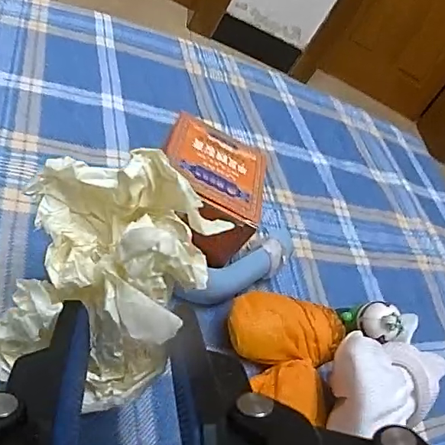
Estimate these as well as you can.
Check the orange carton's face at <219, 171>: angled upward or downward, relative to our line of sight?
up
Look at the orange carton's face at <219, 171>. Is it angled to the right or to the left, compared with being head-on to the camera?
right
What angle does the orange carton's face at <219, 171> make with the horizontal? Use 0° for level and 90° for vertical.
2°
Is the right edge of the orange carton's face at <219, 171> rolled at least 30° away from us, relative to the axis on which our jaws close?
no
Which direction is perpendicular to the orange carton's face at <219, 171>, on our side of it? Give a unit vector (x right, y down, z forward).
[0.50, -0.57, -0.65]
